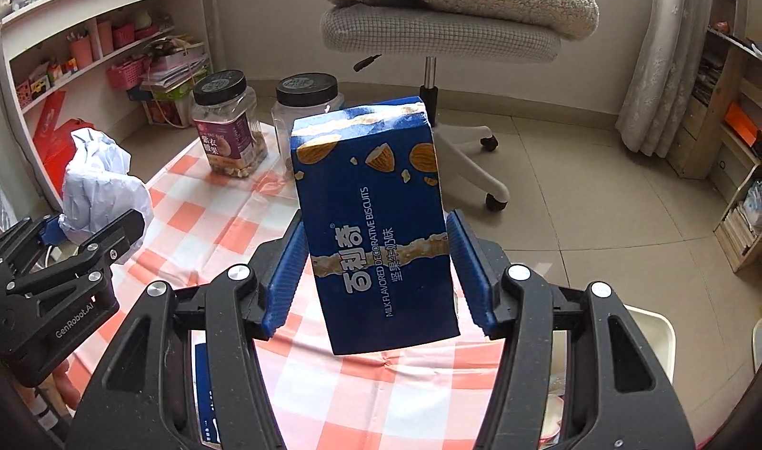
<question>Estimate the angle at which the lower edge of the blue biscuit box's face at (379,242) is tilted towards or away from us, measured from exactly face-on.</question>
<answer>15° away from us</answer>
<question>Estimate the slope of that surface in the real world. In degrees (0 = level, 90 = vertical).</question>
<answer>53°</answer>
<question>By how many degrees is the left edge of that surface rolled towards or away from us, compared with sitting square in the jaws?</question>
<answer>1° towards us</answer>
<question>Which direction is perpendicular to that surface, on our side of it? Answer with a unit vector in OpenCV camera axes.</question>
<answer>(0.02, 0.20, -0.98)</answer>
